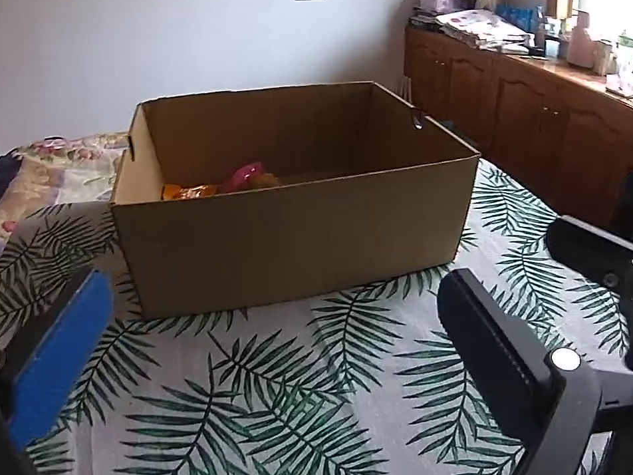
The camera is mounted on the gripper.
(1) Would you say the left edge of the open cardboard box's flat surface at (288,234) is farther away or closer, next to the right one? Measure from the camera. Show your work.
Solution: Normal (right, down, forward): (0.30, 0.62, -0.73)
Result: Closer
